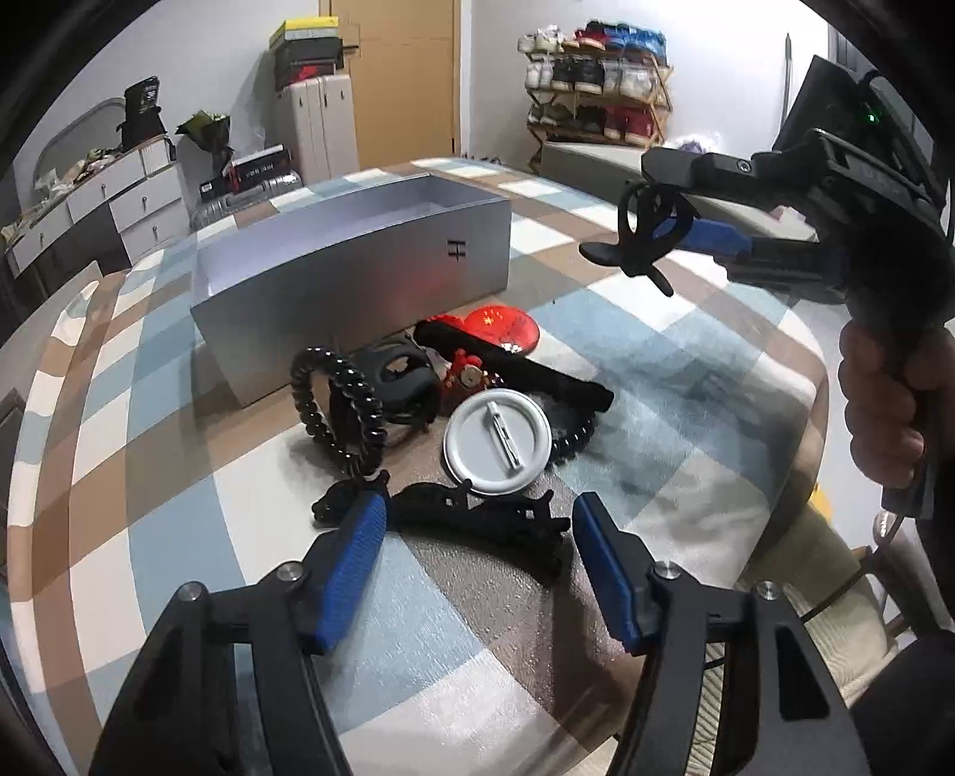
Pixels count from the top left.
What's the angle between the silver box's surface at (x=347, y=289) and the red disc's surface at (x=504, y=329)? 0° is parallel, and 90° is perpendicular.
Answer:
82 degrees
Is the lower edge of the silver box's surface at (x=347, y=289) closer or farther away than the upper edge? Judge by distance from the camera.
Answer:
farther away
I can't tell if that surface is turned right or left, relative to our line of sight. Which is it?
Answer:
right
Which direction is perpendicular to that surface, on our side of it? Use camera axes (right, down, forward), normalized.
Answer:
(0.60, 0.57, -0.56)
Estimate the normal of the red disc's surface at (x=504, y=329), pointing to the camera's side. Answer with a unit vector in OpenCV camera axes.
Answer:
(0.10, -0.63, -0.77)
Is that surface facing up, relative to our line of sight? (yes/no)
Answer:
yes
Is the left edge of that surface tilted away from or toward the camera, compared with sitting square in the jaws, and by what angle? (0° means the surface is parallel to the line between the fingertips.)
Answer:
toward by 5 degrees
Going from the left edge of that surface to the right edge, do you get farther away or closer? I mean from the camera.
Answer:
farther away
